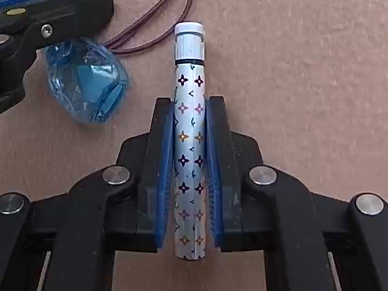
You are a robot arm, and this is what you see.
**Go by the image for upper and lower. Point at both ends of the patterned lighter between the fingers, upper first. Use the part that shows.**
(x=189, y=22) and (x=191, y=259)

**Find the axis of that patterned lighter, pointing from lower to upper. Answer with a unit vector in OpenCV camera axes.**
x=-0.01, y=-1.00, z=-0.06

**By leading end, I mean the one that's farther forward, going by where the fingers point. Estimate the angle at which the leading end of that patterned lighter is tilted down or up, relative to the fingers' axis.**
58° up.

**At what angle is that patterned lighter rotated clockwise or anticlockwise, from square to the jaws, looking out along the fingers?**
1° anticlockwise.

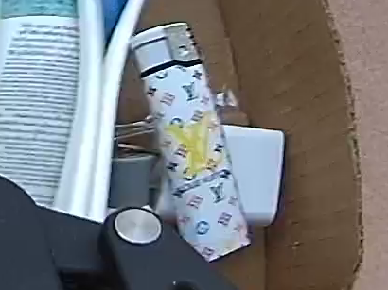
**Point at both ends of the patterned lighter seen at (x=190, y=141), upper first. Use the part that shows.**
(x=155, y=25) and (x=218, y=258)

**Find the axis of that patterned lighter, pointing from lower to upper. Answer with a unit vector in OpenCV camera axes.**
x=-0.31, y=-0.95, z=0.06

